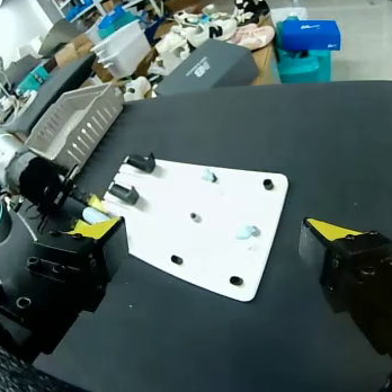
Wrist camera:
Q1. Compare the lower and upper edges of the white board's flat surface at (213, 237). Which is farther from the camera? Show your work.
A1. Normal (right, down, forward): (-0.44, -0.44, -0.78)
Result: the upper edge

